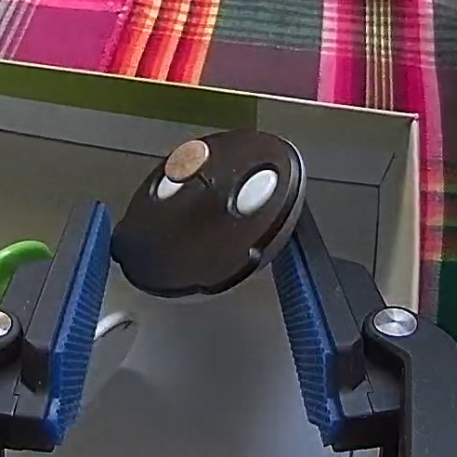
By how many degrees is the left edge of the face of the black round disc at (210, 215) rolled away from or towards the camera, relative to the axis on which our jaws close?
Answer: 28° away
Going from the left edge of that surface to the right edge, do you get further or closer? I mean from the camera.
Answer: closer
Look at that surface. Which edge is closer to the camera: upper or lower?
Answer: lower
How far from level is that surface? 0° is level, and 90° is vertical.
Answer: 26°
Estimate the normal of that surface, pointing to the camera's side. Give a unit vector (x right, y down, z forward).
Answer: (-0.41, -0.49, -0.77)
